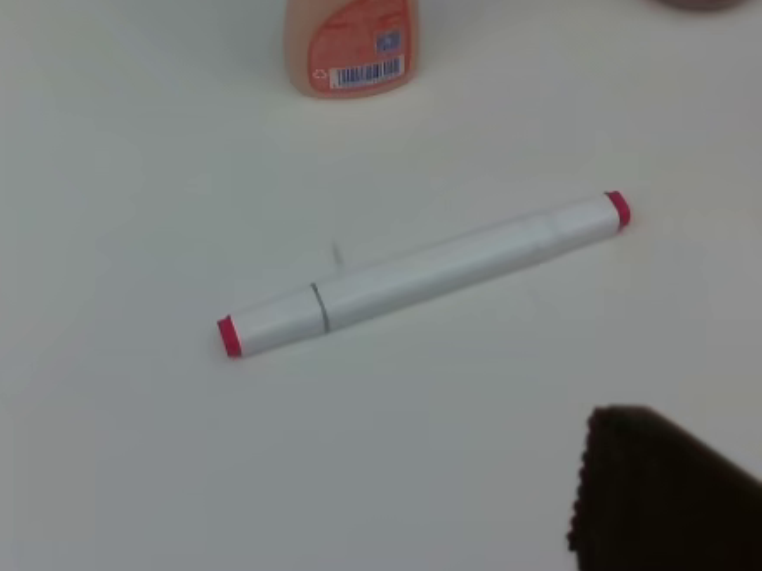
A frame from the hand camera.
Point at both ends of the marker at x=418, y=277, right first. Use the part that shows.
x=629, y=208 and x=223, y=343
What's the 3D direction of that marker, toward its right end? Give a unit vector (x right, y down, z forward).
x=0.92, y=-0.32, z=0.22
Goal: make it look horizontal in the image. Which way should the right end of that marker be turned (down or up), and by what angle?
turn it down by 18°
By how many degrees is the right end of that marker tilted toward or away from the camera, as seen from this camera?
away by 15°
